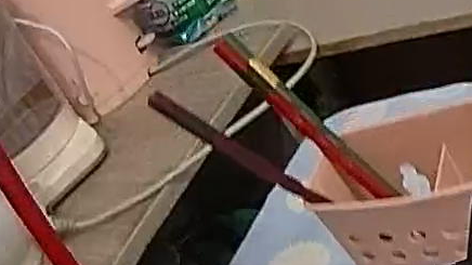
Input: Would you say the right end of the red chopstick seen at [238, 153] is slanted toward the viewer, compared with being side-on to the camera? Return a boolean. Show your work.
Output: Ends: right [328, 207]; left [150, 96]
Axis, left to right (right, down, forward): (0.80, 0.50, 0.33)
Result: false
